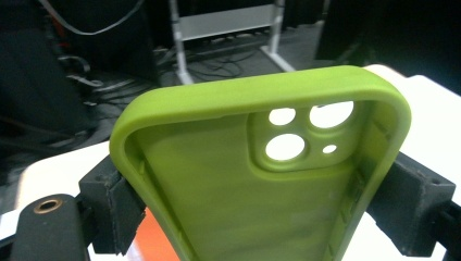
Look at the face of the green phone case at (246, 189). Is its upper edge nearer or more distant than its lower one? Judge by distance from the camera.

nearer

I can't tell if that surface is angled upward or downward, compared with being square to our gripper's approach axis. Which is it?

down

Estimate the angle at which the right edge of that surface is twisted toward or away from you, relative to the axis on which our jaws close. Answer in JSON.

{"direction": "away", "degrees": 4}

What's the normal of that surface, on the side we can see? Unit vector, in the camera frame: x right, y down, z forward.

[0.07, 0.54, -0.84]

